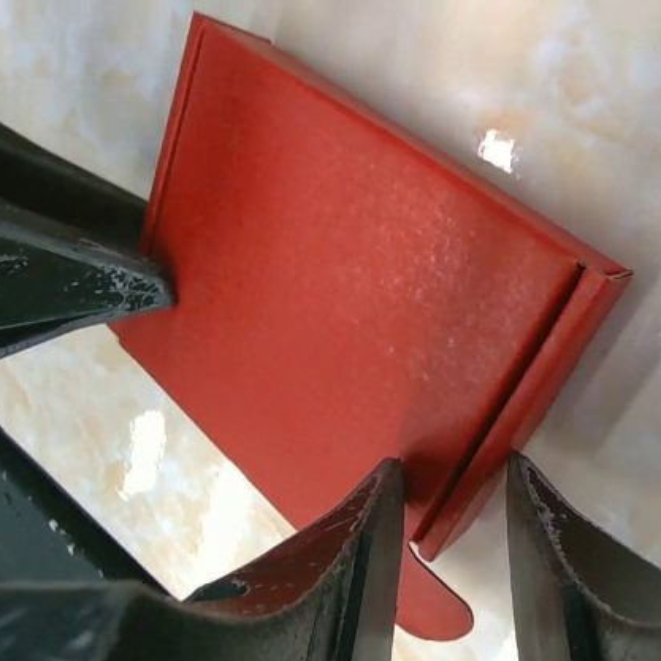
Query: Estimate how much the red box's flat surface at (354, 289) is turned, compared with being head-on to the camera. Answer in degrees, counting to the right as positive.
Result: -40
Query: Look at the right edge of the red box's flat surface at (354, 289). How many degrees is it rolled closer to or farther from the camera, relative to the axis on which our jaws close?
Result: closer to the camera by 30 degrees
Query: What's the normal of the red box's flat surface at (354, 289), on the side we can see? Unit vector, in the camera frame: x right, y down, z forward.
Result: (-0.67, 0.10, -0.73)
